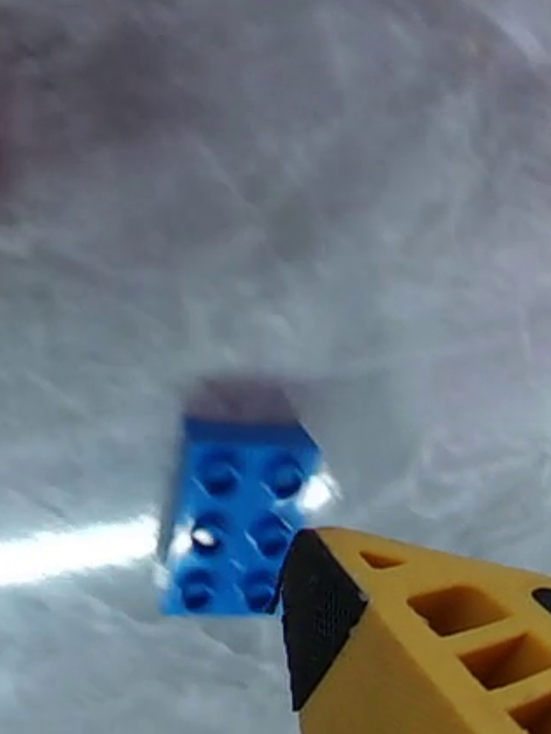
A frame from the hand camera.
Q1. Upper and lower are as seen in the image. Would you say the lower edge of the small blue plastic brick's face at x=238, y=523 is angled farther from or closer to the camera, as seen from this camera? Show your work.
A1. Normal (right, down, forward): [0.17, 0.19, -0.97]
Result: farther

